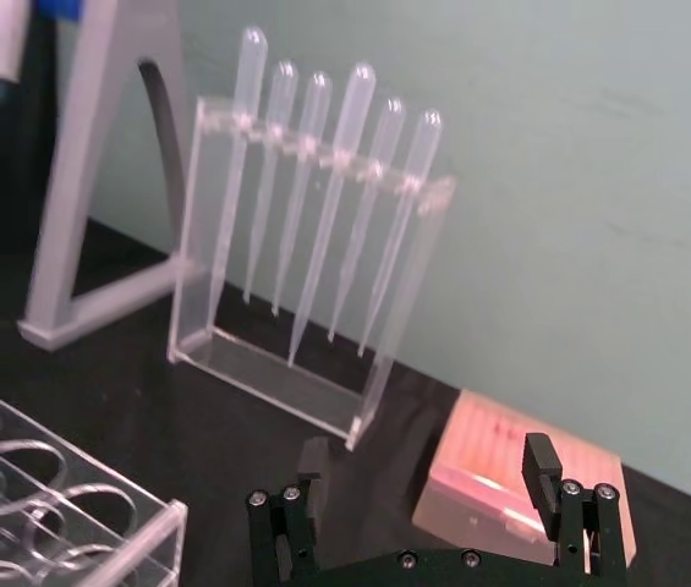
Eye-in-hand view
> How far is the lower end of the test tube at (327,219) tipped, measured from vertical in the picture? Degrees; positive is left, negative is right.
14
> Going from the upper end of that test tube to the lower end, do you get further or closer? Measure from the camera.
further
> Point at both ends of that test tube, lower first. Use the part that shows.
(290,365) and (366,64)
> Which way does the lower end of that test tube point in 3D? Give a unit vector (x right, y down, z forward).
(-0.24, 0.83, 0.50)
